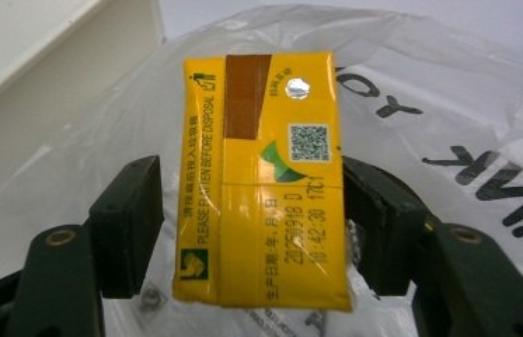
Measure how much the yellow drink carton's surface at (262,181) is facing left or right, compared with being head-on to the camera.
4° right
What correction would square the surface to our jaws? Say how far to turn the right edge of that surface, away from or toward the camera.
Turn it 3° away from the camera
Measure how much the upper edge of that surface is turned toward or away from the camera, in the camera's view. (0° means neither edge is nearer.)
12° away
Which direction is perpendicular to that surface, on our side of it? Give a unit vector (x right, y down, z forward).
[0.06, -0.25, -0.97]
